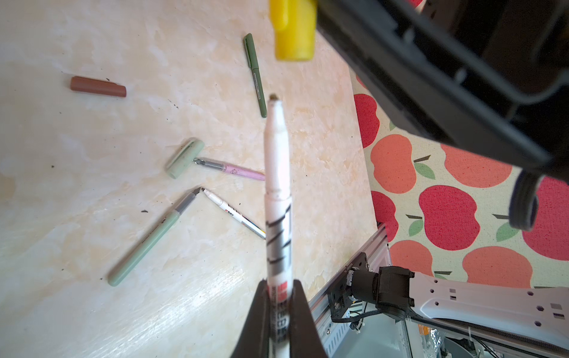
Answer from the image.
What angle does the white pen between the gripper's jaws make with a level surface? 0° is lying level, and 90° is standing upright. 14°
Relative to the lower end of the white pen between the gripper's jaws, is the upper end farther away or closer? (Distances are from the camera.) Closer
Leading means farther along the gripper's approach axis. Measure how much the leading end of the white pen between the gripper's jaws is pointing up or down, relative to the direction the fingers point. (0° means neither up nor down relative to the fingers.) 73° up
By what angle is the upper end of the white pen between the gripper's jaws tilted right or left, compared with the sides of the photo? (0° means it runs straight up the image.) 1° left
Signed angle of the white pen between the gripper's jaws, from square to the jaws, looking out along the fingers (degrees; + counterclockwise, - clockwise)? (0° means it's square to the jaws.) 1
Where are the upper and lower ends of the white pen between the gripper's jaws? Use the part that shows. [276, 94] and [280, 357]
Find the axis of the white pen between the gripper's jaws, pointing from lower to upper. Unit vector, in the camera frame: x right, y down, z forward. x=-0.01, y=-0.98, z=-0.18
